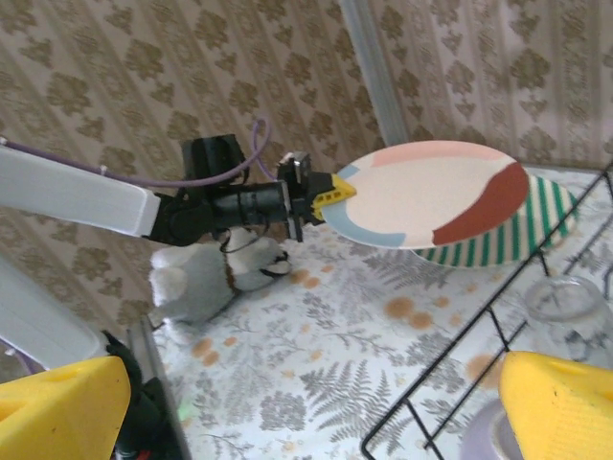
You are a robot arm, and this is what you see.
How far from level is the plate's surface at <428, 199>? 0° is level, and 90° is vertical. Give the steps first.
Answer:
Normal (right, down, forward): x=-0.26, y=-0.79, z=-0.55
Up: x=-0.39, y=-0.80, z=-0.46
Result: 9°
